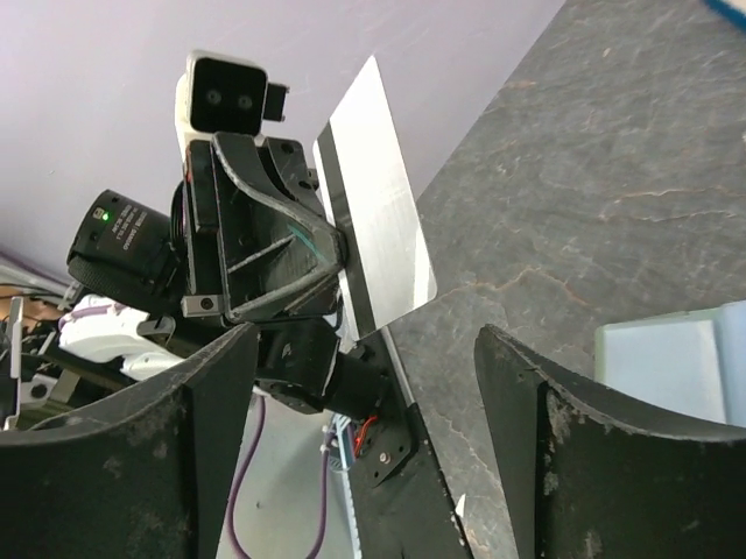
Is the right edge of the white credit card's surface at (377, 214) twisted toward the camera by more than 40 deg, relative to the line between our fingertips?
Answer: Yes
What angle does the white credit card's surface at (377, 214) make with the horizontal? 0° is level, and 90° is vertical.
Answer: 27 deg
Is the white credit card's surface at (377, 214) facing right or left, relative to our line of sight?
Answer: Left
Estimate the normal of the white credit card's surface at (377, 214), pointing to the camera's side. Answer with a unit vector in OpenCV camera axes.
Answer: (-0.84, 0.03, -0.54)
